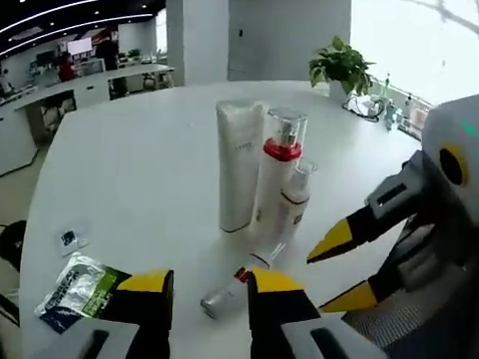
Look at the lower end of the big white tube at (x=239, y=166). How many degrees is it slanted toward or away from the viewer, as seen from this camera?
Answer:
32 degrees away from the viewer.
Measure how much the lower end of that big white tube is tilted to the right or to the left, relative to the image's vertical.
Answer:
6 degrees to the left.
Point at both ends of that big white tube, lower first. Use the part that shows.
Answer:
(x=231, y=232) and (x=244, y=100)
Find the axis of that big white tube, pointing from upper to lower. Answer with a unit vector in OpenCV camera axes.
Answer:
(-0.10, 0.84, 0.53)
